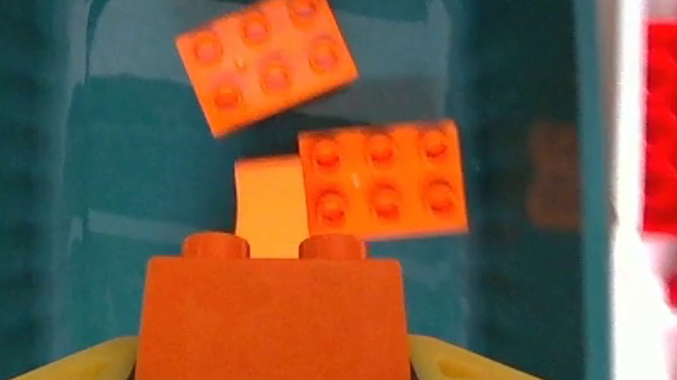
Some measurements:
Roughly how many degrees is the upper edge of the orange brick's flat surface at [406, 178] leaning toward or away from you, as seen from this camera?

Toward by 2 degrees

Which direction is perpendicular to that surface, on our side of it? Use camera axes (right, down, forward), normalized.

x=0.05, y=0.05, z=-1.00

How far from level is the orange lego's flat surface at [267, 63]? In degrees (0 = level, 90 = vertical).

1 degree

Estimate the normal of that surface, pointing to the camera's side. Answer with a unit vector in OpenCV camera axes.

x=0.08, y=0.02, z=-1.00

